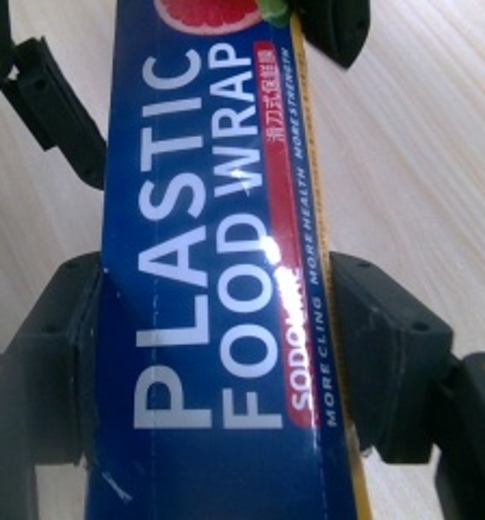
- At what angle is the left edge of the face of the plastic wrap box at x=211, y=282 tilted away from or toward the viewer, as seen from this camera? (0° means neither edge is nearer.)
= 6 degrees away.
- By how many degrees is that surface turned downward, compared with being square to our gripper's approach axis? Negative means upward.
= -40
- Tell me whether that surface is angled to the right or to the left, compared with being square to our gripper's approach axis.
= Left.
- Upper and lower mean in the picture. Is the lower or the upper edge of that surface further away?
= Upper.
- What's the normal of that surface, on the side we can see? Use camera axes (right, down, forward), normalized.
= x=-0.04, y=-0.37, z=-0.93
